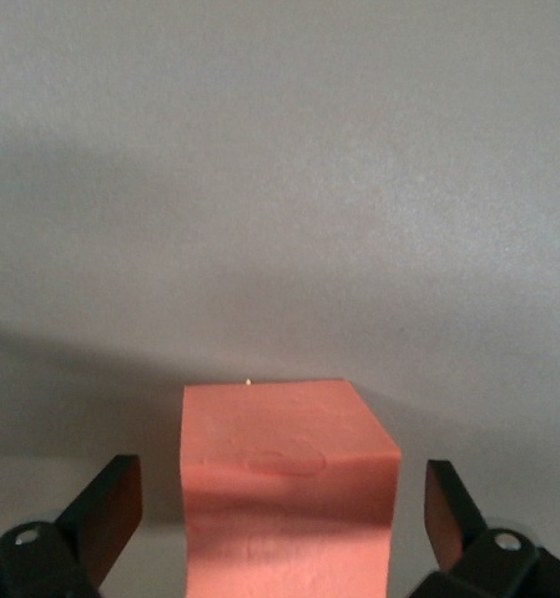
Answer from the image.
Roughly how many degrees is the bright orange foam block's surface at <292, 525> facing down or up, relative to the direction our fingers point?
7° down.
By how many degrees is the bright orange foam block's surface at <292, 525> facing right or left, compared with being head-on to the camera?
11° right.
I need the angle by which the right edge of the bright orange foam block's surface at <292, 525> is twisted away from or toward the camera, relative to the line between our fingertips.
11° away.
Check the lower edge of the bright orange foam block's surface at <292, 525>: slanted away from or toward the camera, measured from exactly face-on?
Away.
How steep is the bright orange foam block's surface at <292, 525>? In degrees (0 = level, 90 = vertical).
0°.
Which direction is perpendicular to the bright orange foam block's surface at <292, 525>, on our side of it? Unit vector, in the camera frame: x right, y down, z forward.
(0.12, 0.18, -0.98)
